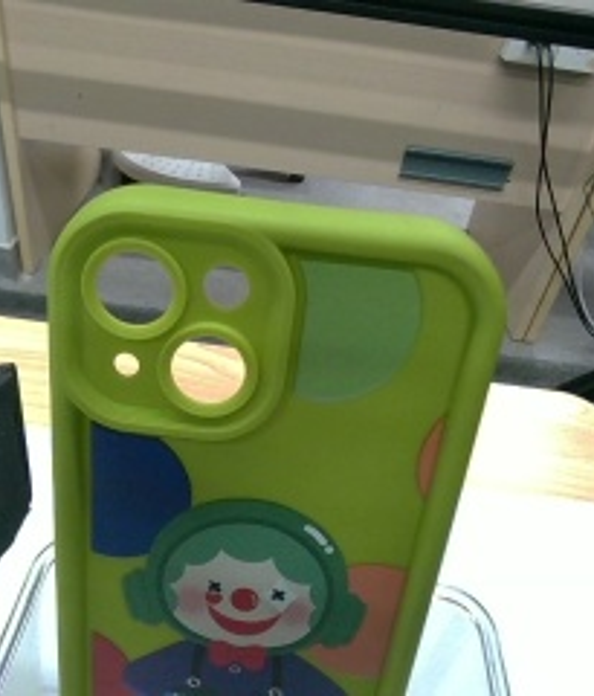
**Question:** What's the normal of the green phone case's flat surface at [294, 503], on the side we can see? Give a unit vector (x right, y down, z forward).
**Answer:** (0.01, 0.39, -0.92)

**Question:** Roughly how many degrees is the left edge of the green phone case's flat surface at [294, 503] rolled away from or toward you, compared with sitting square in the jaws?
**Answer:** 3° away.

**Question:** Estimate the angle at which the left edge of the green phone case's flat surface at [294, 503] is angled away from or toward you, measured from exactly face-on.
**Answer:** 0°.

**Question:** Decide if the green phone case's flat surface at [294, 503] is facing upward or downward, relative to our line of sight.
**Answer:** Down.

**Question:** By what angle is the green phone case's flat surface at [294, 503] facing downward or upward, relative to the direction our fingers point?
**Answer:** 6° down.

